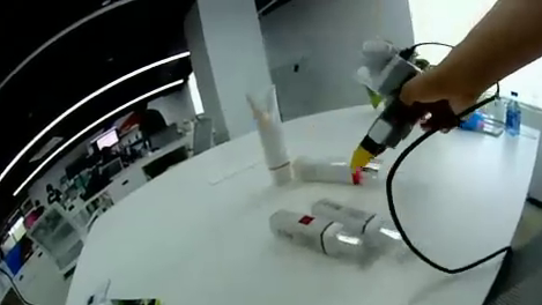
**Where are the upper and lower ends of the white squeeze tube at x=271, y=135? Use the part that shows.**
x=261, y=88 and x=283, y=184

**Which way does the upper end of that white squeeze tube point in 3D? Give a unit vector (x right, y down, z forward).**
(-0.24, -0.95, -0.21)

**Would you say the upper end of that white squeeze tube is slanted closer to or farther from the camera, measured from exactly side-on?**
closer

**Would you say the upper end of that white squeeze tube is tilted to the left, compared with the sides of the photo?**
yep

